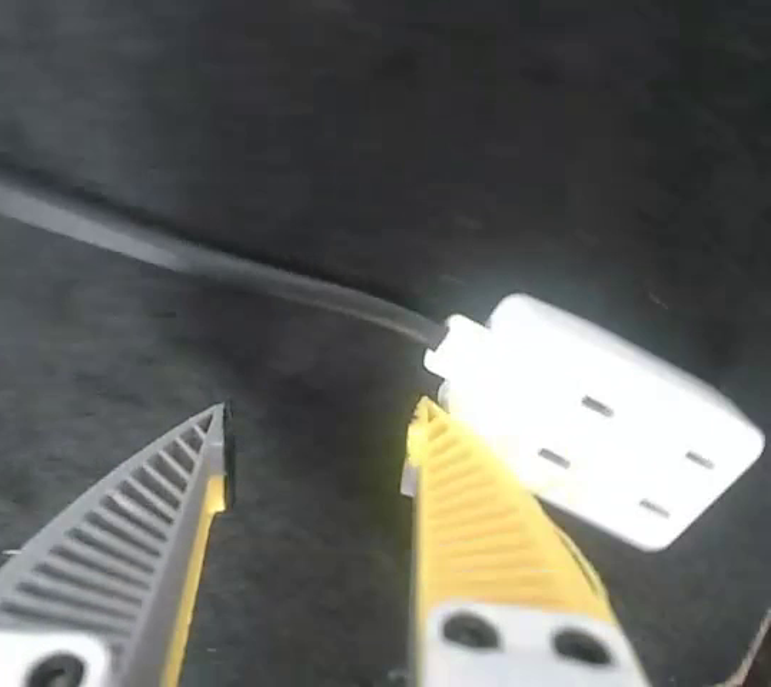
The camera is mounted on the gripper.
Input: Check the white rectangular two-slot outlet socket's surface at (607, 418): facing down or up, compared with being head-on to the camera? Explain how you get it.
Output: Normal (right, down, forward): (0.09, 0.41, -0.91)
Result: Down.
